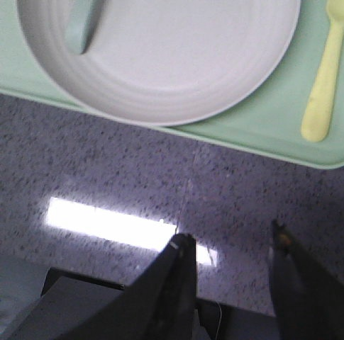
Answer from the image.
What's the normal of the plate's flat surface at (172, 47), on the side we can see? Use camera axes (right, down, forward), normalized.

[-0.14, -0.09, -0.99]

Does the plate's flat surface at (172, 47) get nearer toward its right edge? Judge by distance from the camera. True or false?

true

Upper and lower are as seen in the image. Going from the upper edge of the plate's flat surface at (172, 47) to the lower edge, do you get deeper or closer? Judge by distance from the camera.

closer

